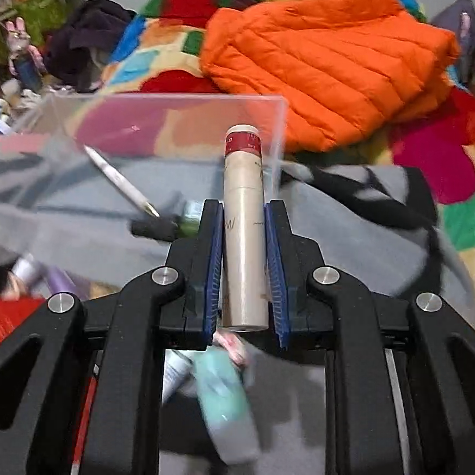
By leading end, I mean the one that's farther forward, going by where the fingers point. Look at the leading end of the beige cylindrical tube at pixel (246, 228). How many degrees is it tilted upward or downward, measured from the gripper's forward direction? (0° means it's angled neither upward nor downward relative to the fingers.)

28° upward

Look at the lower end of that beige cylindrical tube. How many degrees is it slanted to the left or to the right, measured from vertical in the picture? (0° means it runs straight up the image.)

0°

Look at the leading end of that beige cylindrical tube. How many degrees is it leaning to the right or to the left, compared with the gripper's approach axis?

1° to the right

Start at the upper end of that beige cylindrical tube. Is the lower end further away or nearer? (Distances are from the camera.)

nearer

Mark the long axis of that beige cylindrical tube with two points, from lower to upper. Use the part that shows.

(246, 331) and (245, 124)

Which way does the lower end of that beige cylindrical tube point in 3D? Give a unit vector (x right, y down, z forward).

(-0.01, 0.88, -0.48)

